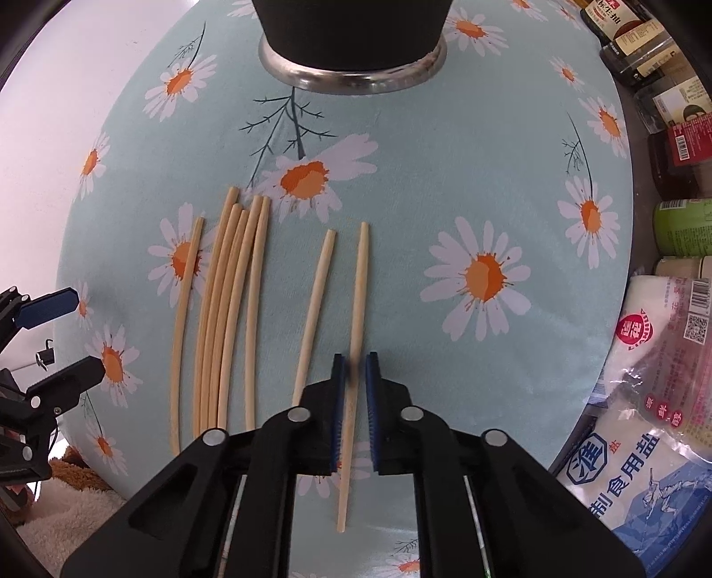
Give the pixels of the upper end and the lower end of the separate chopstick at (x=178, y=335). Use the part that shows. (x=202, y=217) and (x=176, y=455)
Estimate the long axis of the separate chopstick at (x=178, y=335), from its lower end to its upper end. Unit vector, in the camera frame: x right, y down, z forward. (0.27, -0.96, -0.05)
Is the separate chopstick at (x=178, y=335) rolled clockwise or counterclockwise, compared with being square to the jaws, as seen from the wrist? Clockwise.
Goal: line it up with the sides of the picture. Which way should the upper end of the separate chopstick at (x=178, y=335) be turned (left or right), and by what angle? Turn it left by 6 degrees.
